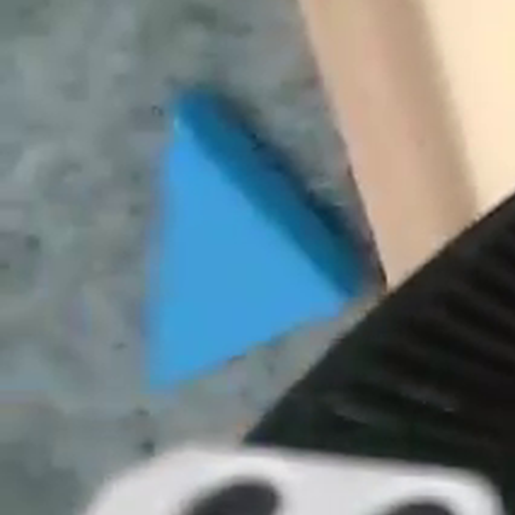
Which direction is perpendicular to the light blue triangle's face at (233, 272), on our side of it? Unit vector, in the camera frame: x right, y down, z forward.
x=-0.28, y=0.64, z=-0.71
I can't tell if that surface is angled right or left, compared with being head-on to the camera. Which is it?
left
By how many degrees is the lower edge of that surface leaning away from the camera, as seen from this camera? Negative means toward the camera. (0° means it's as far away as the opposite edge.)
43
